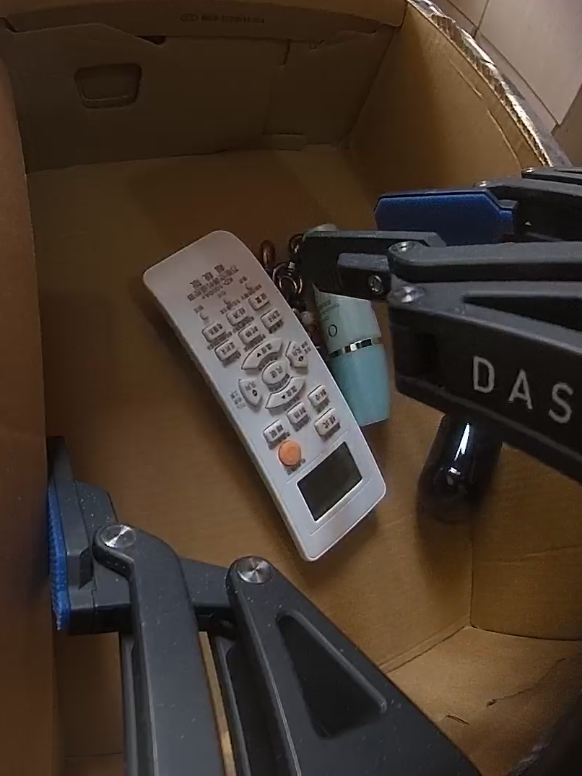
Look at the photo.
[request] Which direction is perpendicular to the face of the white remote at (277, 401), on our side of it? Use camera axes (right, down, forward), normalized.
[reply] [0.44, -0.17, -0.88]
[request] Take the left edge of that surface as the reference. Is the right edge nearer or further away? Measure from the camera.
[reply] further away
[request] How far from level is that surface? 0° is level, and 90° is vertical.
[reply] 8 degrees
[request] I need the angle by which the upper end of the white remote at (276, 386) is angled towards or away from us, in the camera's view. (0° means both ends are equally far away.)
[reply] towards us by 6 degrees
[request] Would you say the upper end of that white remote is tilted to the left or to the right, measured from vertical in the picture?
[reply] to the left
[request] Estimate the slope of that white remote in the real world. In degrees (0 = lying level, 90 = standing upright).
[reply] 7 degrees
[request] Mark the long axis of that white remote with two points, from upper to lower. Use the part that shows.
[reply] (181, 244) and (352, 537)
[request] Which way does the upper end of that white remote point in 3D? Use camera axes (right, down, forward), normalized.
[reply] [-0.54, -0.84, -0.11]
